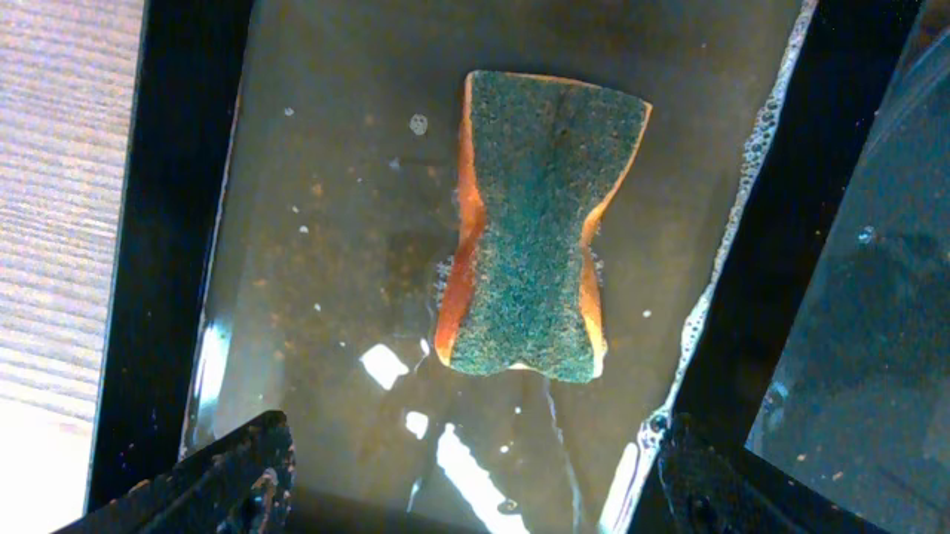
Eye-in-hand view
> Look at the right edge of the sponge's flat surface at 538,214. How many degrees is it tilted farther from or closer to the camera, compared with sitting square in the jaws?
0 deg
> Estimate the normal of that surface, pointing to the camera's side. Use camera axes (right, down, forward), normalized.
[-0.01, 0.17, -0.99]
